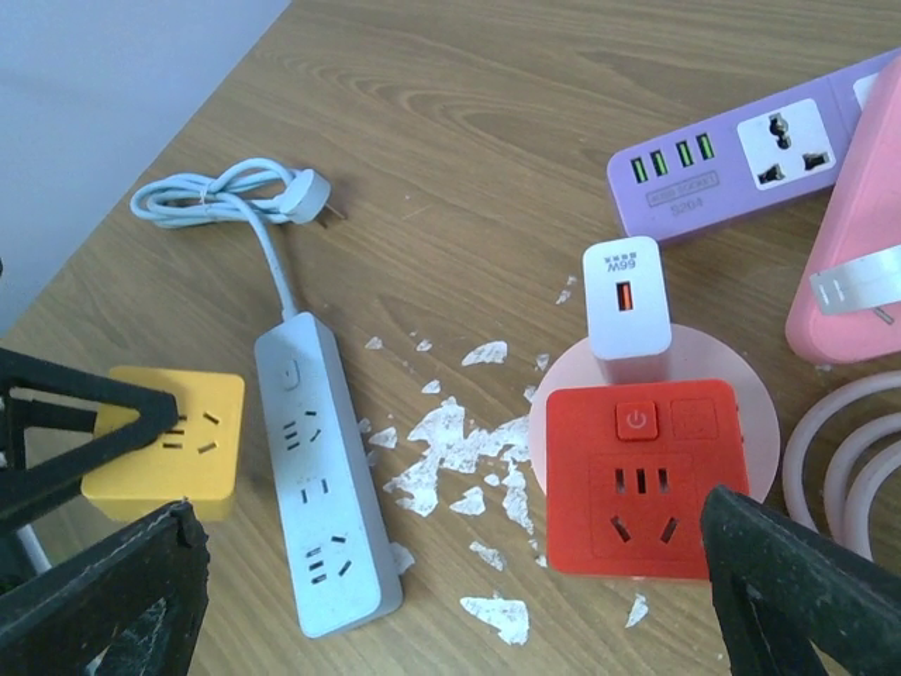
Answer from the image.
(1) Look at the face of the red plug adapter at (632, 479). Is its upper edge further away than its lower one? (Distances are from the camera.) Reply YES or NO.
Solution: YES
